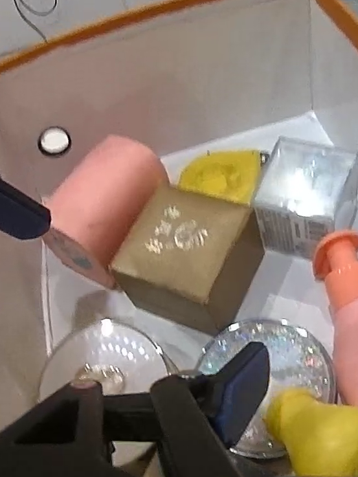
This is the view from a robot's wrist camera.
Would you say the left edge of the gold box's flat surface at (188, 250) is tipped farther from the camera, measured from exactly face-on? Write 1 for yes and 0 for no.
1

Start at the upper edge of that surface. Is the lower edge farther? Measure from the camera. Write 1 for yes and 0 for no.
0

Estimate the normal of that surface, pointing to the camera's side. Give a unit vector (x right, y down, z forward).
[-0.24, -0.54, -0.81]

